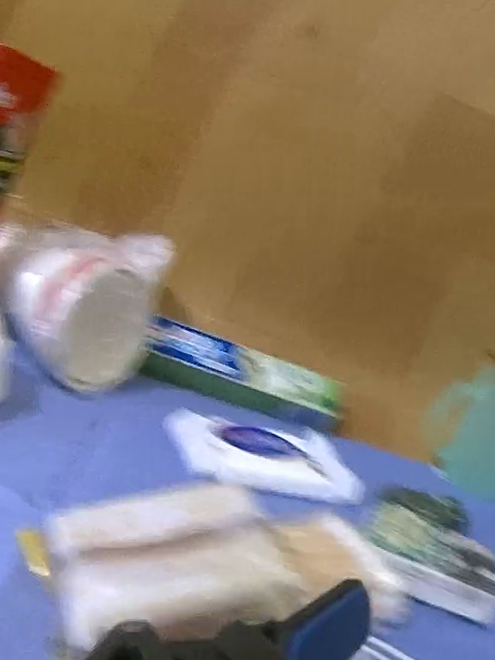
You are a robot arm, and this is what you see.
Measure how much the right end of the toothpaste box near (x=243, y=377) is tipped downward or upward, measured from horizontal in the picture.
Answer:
down by 20°
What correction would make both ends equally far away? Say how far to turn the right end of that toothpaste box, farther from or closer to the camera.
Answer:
turn it closer to the camera by 4°
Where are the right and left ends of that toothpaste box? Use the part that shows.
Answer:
(x=342, y=412) and (x=145, y=341)
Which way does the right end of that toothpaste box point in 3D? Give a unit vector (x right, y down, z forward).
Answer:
(0.93, 0.36, 0.04)
